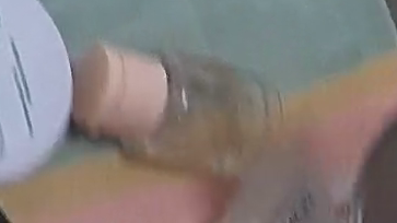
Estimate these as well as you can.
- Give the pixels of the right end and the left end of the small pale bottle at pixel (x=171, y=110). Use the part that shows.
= (x=272, y=137) and (x=69, y=83)
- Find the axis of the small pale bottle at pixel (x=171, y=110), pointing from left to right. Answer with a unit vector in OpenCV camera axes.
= [0.70, 0.18, 0.69]
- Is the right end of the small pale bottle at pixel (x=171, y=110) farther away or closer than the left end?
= farther away
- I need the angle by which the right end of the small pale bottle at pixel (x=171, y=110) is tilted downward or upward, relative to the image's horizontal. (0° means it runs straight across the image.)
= downward by 15°
